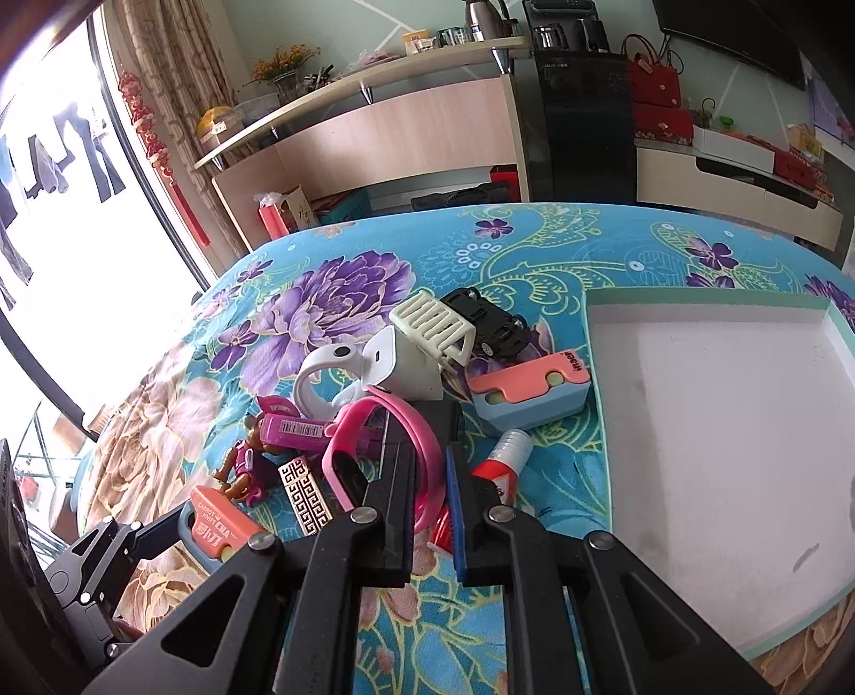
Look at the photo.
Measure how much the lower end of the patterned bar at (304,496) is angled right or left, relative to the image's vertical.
24° right
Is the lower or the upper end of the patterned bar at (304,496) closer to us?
lower
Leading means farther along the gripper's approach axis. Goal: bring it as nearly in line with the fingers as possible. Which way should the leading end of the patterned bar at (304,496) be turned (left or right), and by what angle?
turn it 36° right
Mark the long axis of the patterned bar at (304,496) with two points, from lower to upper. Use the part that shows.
(321,531) and (289,460)
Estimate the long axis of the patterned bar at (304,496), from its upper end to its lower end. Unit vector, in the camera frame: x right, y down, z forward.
(0.55, 0.48, -0.68)
